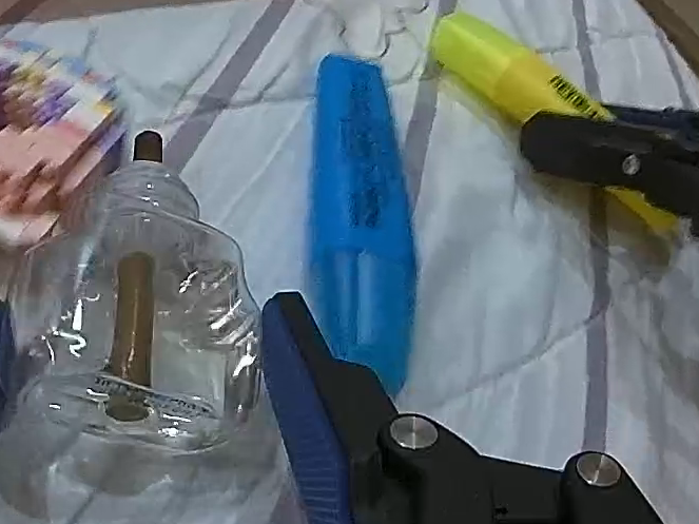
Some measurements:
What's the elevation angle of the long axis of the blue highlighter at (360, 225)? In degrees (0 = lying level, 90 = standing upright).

2 degrees

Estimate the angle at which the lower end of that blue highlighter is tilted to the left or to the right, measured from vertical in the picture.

5 degrees right

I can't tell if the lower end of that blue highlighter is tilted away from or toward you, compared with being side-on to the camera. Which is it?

toward

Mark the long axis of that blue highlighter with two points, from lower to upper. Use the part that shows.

(368, 398) and (340, 53)

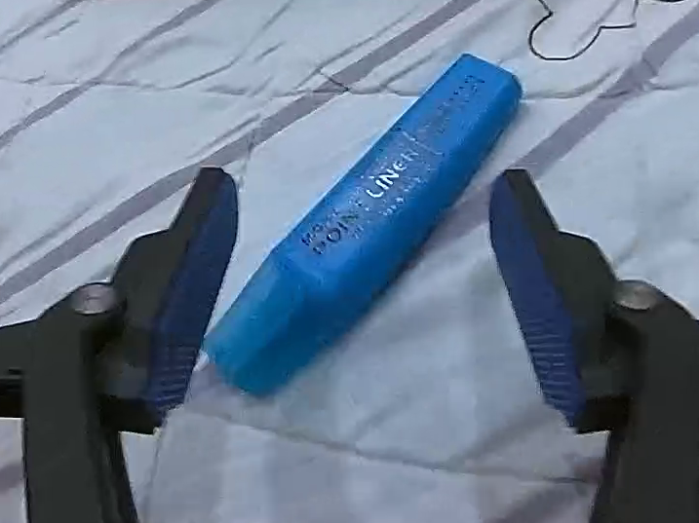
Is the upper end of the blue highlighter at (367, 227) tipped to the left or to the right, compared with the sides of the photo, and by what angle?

40 degrees right

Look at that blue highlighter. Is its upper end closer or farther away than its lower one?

farther away

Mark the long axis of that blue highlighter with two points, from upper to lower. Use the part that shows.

(497, 63) and (229, 383)

